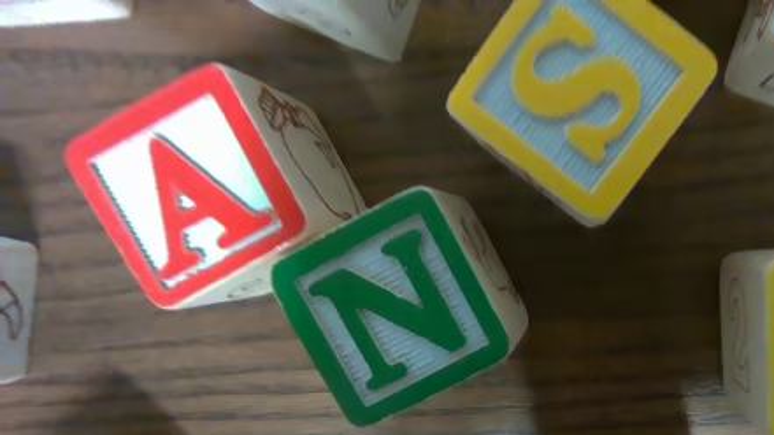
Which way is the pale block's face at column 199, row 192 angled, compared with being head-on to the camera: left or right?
Left.
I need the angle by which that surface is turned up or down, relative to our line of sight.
3 deg up.
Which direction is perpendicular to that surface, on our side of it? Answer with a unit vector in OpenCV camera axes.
x=-0.33, y=-0.03, z=-0.94
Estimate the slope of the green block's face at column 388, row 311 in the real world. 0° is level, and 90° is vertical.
1 deg.
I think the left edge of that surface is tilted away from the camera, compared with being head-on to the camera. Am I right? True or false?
True.
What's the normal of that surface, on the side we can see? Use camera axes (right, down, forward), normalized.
x=-0.31, y=-0.03, z=-0.95
